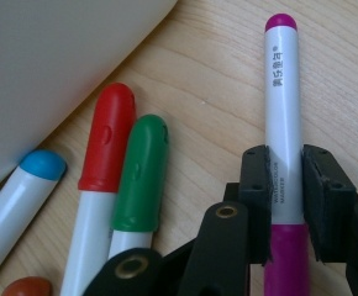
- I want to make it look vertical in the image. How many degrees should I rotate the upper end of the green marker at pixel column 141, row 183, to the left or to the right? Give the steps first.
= Ends: upper column 153, row 114; lower column 129, row 257
Result: turn it left by 10 degrees
